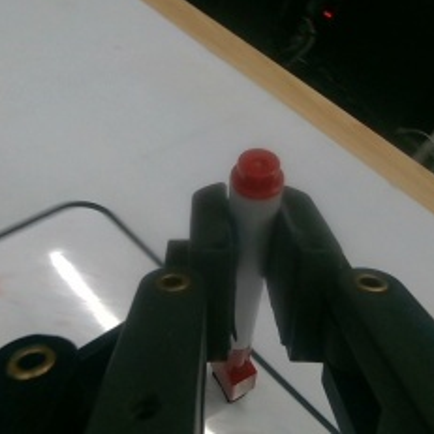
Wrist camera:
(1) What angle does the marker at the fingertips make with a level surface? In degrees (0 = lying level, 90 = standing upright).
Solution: 70°
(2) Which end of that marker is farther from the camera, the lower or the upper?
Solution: the lower end
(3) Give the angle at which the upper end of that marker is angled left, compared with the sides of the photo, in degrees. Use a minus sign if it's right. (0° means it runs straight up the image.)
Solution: -5
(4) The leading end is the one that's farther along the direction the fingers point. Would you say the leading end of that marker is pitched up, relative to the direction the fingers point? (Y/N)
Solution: N
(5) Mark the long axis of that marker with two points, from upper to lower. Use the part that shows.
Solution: [259, 149] and [239, 402]
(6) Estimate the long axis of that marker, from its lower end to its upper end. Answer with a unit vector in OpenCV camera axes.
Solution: x=0.01, y=-0.81, z=-0.59
